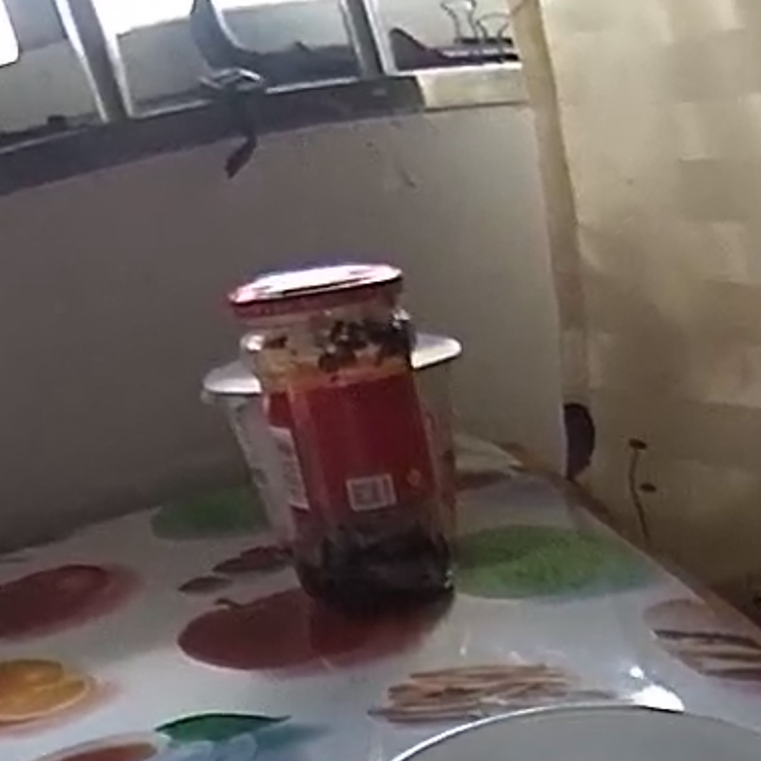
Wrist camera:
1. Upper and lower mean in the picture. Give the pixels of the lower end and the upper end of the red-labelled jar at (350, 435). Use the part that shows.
(387, 607) and (308, 266)
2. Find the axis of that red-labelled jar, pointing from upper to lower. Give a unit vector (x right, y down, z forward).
[0.17, 0.97, 0.19]
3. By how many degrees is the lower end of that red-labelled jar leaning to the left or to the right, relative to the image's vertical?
13 degrees right
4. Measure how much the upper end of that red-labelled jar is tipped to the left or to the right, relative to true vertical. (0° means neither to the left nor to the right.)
1 degree left
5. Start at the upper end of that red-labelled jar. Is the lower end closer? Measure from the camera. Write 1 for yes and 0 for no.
0
